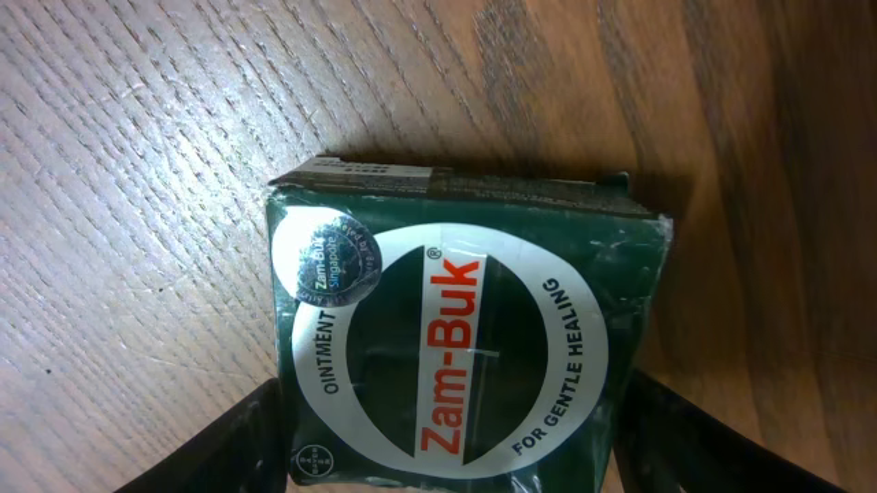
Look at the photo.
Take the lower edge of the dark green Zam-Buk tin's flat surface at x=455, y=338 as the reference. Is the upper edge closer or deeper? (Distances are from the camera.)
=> closer
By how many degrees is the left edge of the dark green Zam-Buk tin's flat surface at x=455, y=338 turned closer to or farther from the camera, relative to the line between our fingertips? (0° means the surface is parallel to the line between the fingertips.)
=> 3 degrees farther from the camera
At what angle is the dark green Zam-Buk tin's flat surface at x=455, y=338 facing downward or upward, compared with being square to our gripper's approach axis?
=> 5 degrees upward
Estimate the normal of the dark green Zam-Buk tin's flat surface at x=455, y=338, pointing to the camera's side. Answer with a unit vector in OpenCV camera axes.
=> (-0.05, 0.34, -0.94)
